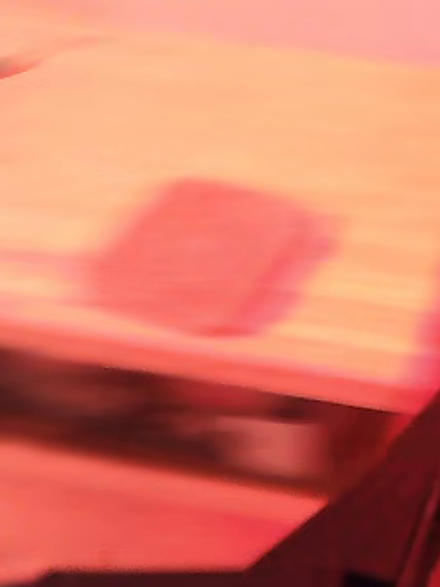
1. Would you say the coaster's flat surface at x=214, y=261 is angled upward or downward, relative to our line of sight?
Up.
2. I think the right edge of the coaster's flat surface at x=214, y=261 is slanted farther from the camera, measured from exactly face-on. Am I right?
No.
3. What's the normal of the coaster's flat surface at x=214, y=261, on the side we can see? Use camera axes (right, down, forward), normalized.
(-0.17, -0.71, -0.68)
